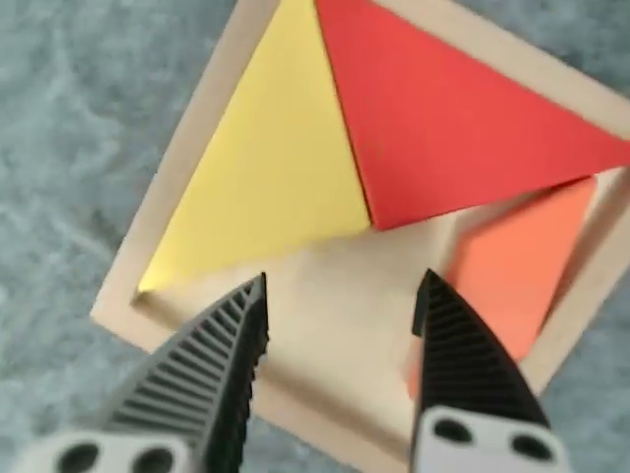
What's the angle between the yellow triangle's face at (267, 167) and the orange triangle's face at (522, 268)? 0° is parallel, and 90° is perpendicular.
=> 1 degree
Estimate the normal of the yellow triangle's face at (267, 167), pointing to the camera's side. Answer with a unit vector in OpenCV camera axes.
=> [-0.05, 0.23, -0.97]
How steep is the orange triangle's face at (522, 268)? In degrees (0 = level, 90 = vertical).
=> 3 degrees
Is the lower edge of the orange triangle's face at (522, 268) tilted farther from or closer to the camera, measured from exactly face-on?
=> farther
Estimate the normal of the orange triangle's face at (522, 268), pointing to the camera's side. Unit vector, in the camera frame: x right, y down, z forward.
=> [-0.07, 0.22, -0.97]
